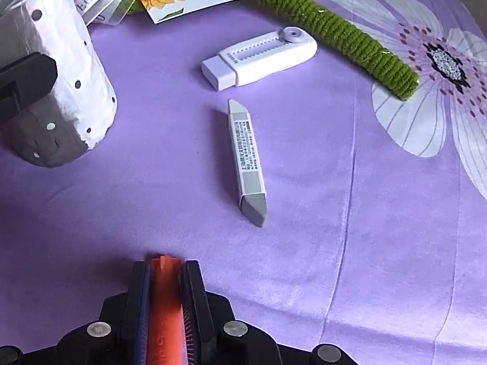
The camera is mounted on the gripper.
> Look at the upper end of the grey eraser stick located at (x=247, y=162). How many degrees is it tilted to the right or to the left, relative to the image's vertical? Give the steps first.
Ends: upper (x=236, y=98); lower (x=256, y=227)
Result: To the left by 9°
